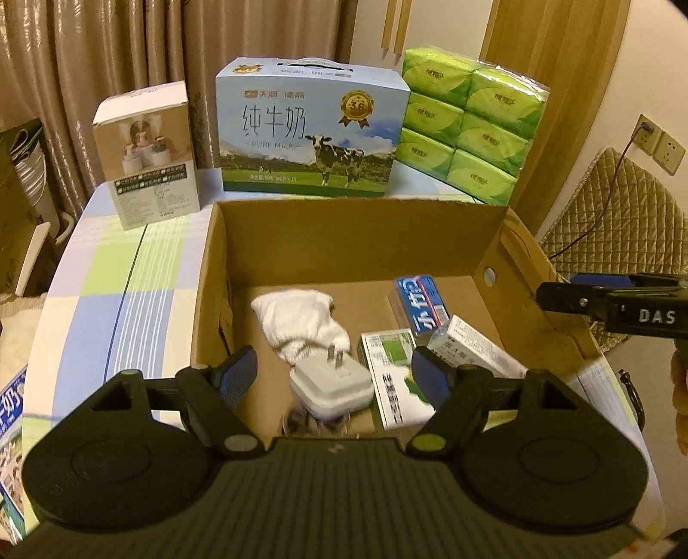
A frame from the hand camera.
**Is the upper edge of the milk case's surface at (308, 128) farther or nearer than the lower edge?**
Nearer

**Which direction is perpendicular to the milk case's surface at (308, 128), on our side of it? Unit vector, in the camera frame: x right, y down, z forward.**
(0.05, 0.75, -0.66)

